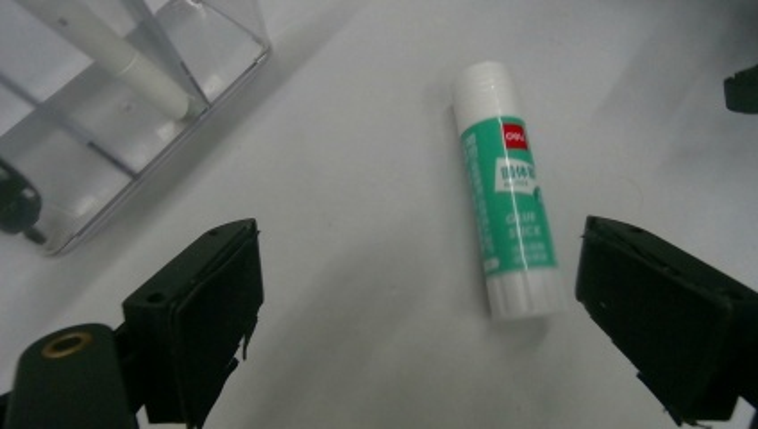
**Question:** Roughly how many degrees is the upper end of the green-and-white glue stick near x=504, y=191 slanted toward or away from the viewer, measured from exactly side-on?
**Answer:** Away from the viewer by 18 degrees.

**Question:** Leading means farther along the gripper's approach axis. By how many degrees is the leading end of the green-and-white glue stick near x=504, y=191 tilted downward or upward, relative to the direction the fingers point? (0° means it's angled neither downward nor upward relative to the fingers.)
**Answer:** Upward by 56 degrees.

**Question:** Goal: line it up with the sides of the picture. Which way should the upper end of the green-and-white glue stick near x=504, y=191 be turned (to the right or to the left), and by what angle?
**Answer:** Turn it to the right by 12 degrees.

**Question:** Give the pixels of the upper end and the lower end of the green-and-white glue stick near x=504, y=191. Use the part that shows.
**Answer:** x=477, y=63 and x=531, y=319

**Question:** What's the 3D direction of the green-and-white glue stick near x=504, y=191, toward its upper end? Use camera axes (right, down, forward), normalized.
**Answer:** (-0.11, -0.95, 0.28)

